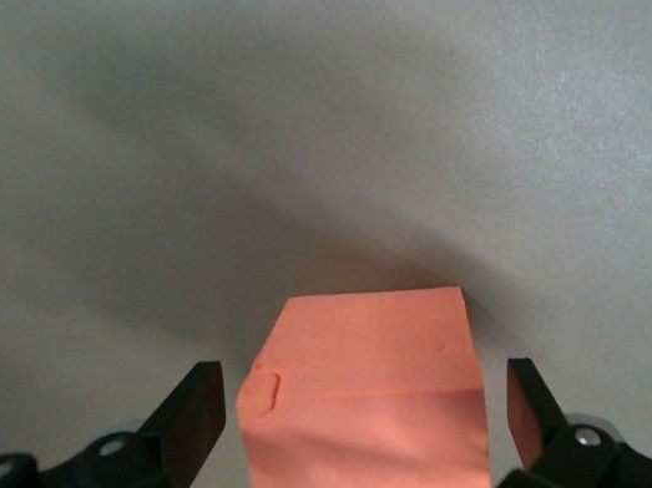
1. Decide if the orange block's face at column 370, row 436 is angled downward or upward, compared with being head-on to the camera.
down
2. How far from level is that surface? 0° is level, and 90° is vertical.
2 degrees
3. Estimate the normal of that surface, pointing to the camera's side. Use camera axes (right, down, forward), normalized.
[-0.16, 0.30, -0.94]
